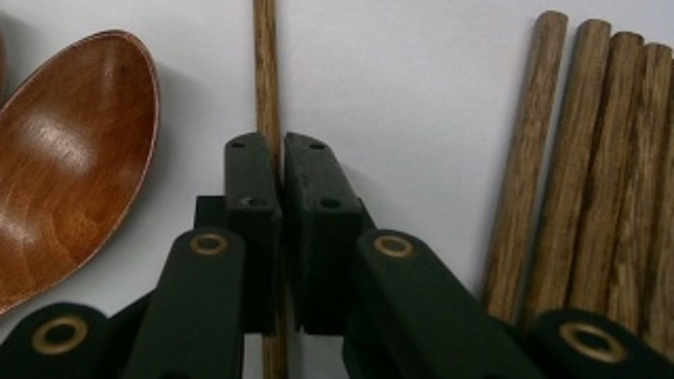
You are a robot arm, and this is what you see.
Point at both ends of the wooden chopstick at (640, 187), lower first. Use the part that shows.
(623, 329) and (658, 45)
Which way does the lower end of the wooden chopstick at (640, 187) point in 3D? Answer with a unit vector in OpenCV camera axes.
(-0.34, 0.88, -0.34)
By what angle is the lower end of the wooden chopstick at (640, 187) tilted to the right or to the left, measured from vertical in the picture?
To the left by 7°.
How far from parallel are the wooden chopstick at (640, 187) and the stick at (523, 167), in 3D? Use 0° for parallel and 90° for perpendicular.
2°.
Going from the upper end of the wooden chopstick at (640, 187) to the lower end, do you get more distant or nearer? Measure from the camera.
Nearer.
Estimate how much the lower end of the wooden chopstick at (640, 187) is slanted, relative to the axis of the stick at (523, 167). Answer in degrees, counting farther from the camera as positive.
-1
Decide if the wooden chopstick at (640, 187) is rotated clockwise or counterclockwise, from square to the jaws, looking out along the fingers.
Clockwise.
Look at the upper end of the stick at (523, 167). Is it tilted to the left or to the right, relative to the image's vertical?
To the right.
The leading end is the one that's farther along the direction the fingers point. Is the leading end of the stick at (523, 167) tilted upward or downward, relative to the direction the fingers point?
Upward.
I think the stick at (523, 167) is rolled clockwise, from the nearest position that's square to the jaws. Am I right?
Yes.
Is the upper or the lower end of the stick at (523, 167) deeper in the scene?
The upper end.
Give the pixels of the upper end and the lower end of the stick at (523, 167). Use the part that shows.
(551, 13) and (495, 317)
